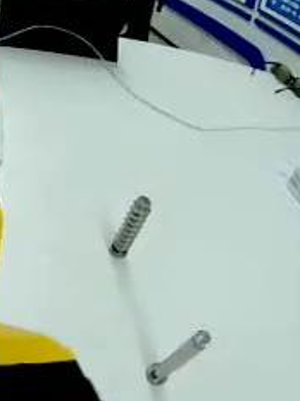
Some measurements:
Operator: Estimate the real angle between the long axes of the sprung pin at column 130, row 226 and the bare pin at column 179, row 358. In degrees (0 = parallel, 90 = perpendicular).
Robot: 1°
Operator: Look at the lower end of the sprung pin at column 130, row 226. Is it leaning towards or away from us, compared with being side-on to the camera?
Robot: away from us
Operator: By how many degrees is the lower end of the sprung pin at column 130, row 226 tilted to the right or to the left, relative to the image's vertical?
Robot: to the left by 29°
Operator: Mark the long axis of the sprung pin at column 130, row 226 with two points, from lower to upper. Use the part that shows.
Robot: column 113, row 256 and column 146, row 196
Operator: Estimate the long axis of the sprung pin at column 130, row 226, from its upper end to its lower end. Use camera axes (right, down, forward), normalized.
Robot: (-0.39, 0.72, 0.57)
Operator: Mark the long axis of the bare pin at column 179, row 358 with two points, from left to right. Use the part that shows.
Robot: column 148, row 381 and column 208, row 333
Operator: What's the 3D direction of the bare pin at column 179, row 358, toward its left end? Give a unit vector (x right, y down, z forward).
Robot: (-0.38, 0.72, 0.59)
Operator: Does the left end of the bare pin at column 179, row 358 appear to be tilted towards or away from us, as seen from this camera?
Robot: away from us
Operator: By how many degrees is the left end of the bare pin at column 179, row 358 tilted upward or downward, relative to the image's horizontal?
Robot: downward by 38°
